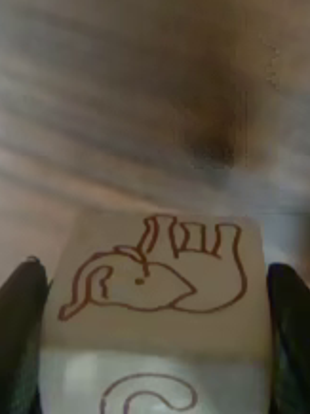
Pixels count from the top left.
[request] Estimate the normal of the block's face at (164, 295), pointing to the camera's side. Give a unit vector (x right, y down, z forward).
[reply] x=0.00, y=-0.75, z=-0.66
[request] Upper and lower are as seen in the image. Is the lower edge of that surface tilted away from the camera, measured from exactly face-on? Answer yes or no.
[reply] No
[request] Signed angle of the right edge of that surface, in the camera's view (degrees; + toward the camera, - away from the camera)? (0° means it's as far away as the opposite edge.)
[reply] 0
